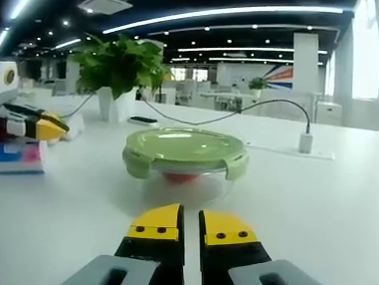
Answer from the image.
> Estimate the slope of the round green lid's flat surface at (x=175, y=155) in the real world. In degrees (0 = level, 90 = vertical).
1°
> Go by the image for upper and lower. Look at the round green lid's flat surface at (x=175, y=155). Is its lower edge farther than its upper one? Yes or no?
No
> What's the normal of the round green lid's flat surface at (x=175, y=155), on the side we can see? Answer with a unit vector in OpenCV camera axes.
x=0.07, y=-0.95, z=-0.30
